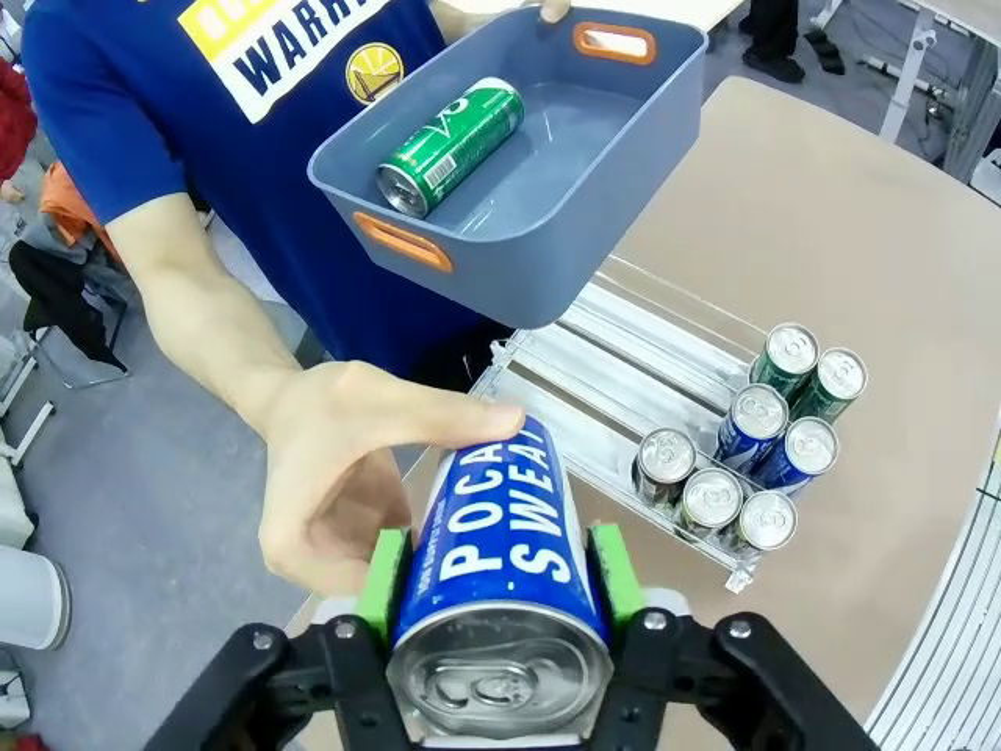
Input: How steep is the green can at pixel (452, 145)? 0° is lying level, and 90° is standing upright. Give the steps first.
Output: Ends: left (391, 204); right (514, 89)
Axis, right to left (right, down, forward): (-0.59, 0.76, -0.27)
Up: (-0.19, -0.41, -0.89)
Result: 2°.
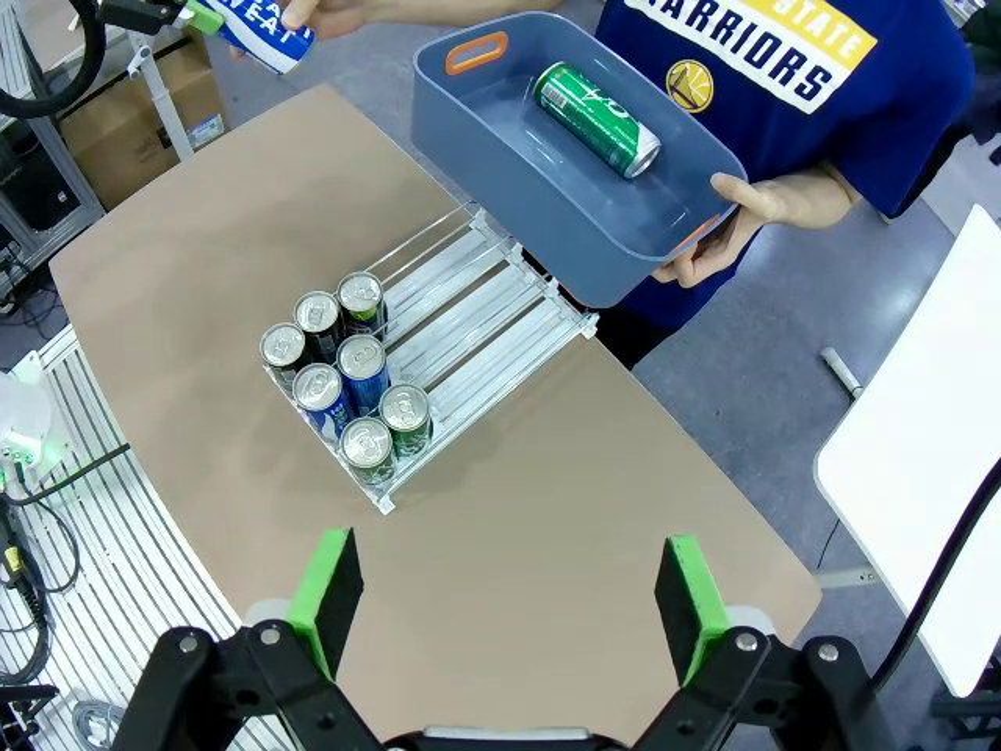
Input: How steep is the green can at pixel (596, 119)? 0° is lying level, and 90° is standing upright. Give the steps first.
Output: Ends: right (648, 166); left (541, 74)
Axis, left to right (right, down, forward): (0.67, 0.73, -0.13)
Up: (0.12, -0.36, -0.92)
Result: 4°.
